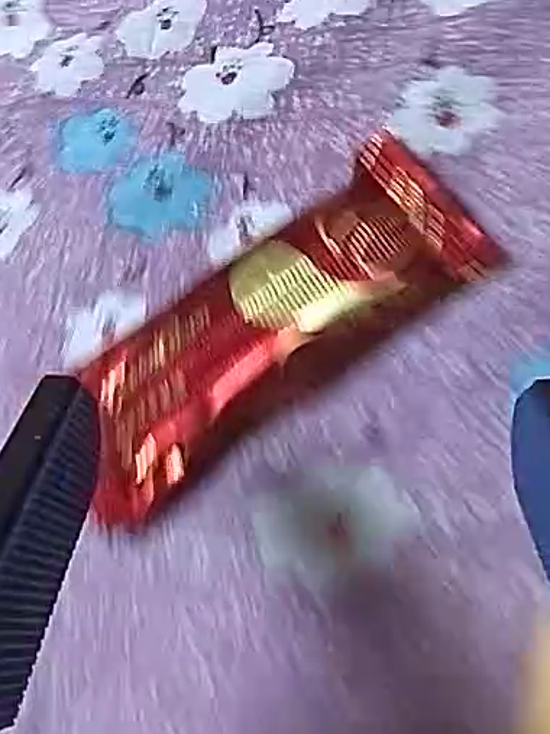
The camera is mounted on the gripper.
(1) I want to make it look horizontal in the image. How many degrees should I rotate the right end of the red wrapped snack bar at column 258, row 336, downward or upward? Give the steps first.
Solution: Ends: right column 447, row 183; left column 66, row 483
Result: turn it down by 38°
